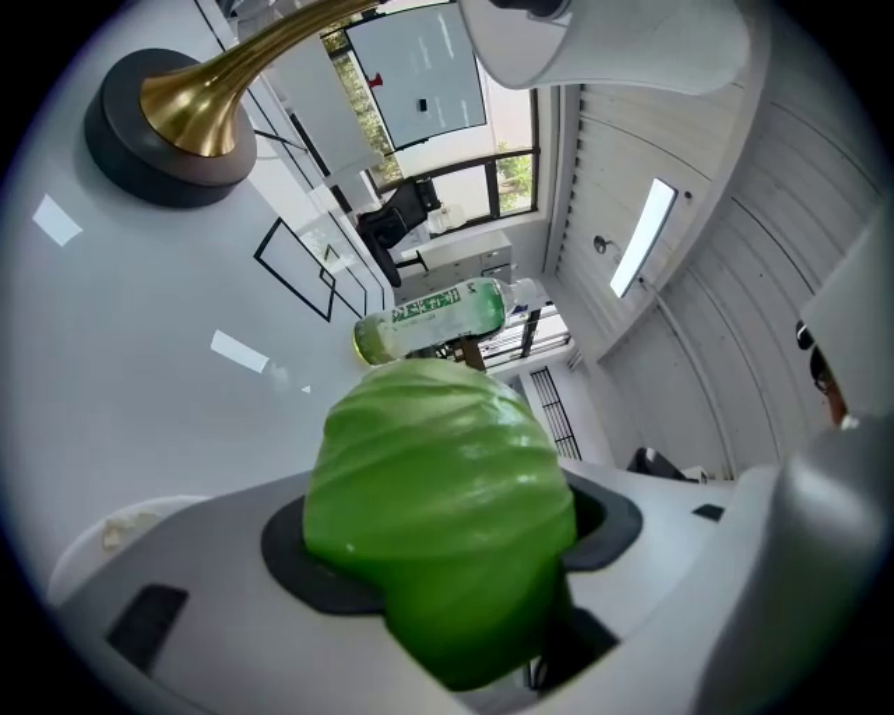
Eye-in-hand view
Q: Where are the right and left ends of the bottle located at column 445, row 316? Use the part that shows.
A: column 537, row 289 and column 356, row 347
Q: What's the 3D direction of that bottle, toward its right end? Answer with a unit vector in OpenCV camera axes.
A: x=0.95, y=-0.30, z=-0.06
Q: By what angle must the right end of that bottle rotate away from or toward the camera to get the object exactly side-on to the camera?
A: Turn it 1° away from the camera.
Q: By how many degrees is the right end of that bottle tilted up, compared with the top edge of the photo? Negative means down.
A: 18
